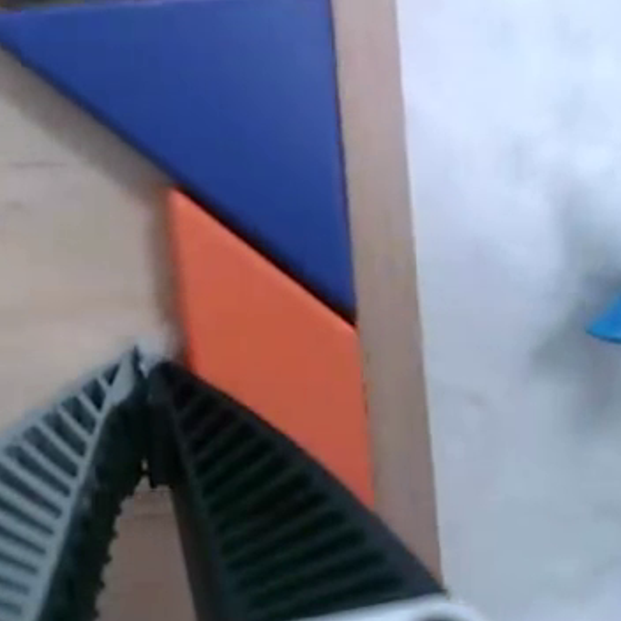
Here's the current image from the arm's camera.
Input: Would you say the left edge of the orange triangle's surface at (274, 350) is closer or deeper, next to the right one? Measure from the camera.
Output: closer
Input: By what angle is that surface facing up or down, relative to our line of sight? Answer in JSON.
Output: {"direction": "down", "degrees": 18}
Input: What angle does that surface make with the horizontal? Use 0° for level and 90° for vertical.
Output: 5°
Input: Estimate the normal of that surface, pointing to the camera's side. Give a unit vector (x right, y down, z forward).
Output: [0.18, 0.26, -0.95]
